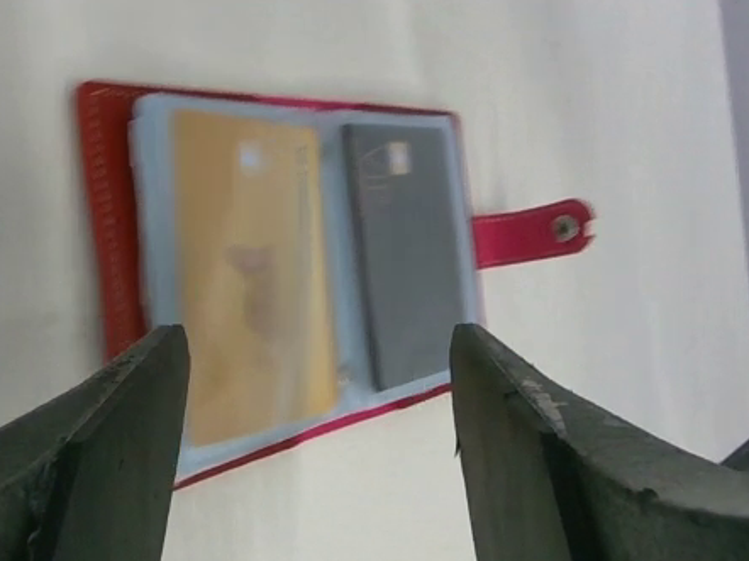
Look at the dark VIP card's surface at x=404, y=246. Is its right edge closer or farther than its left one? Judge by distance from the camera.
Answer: Farther.
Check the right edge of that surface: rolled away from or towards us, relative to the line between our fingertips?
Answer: Away from us.
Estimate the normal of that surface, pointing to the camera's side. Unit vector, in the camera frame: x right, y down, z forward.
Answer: x=0.74, y=-0.04, z=-0.67
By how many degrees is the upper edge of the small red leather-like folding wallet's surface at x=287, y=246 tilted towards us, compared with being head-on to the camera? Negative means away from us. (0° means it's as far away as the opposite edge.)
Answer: -5
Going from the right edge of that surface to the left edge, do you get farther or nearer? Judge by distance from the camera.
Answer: Nearer.
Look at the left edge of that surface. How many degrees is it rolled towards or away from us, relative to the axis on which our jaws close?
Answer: Towards us by 44 deg.
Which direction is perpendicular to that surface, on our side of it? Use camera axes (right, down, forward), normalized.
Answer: x=0.74, y=-0.04, z=-0.67
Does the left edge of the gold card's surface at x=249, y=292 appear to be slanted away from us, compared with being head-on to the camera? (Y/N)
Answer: N
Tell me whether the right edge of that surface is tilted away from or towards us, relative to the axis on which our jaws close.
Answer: Away from us.
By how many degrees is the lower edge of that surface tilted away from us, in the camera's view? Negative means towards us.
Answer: -1
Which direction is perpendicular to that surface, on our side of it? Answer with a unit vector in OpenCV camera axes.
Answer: x=0.78, y=-0.03, z=-0.62
